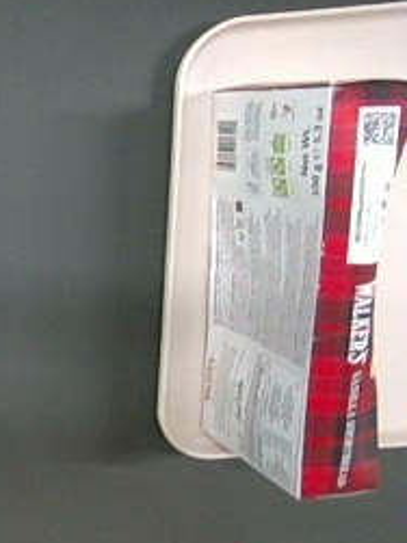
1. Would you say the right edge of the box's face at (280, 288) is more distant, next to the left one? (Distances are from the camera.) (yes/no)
No.
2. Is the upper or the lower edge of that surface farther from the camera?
The lower edge.
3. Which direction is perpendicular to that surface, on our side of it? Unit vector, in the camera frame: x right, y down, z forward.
[-0.90, 0.10, -0.43]
